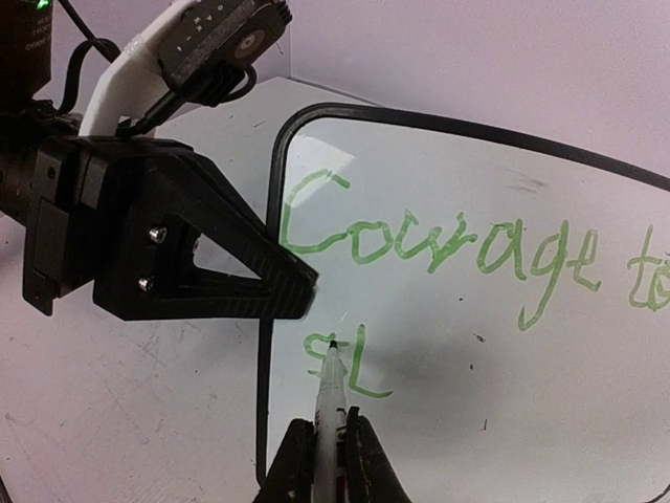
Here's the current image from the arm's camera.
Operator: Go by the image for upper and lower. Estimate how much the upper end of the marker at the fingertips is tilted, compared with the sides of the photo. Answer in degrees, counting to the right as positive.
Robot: 1
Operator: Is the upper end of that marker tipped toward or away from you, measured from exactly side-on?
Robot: away
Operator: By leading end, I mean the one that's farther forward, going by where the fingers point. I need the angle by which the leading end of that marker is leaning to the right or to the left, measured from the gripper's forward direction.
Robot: 1° right
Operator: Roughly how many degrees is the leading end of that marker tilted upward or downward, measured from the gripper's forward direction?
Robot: 15° down
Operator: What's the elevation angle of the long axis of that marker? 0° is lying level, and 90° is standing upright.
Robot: 34°
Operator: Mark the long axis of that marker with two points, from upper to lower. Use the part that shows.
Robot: (332, 341) and (328, 502)
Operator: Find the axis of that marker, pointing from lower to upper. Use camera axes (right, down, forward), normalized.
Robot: x=0.00, y=-0.21, z=0.98
